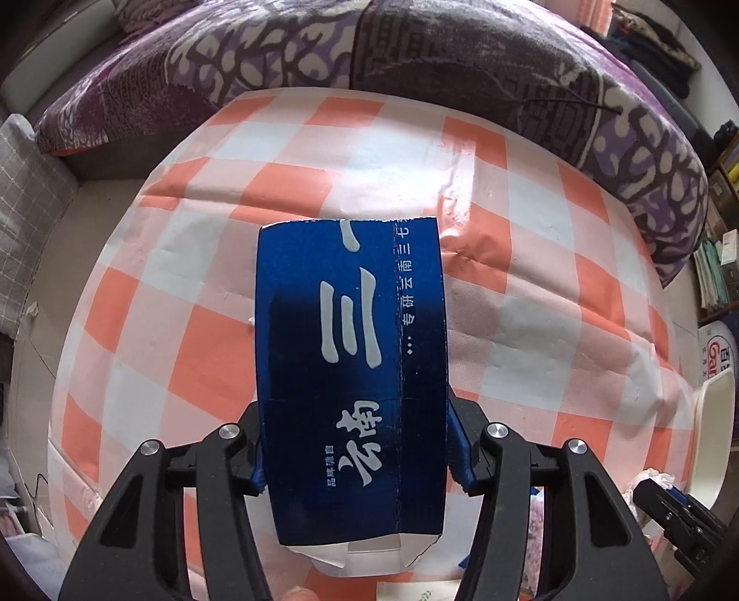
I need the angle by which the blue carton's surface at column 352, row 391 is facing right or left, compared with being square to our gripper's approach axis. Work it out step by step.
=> Normal (right, down, forward): (0.16, -0.16, -0.97)
Fingers: (-0.03, -0.25, 0.97)
Result: 8° right
